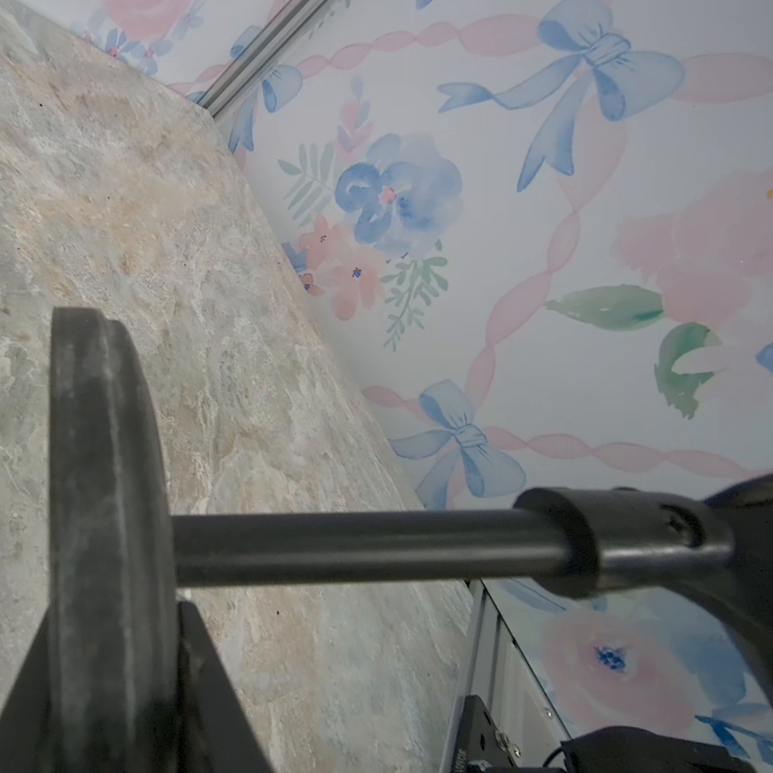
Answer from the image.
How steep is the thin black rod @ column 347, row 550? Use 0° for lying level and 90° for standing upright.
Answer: 35 deg.
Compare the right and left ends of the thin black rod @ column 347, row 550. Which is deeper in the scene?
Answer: The right end.
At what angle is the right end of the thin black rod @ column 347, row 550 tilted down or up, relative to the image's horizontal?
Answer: Up by 2 deg.
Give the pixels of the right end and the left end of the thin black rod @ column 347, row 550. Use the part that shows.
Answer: column 570, row 543 and column 174, row 555
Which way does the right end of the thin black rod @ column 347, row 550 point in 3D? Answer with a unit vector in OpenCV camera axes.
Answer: (0.83, -0.01, 0.56)
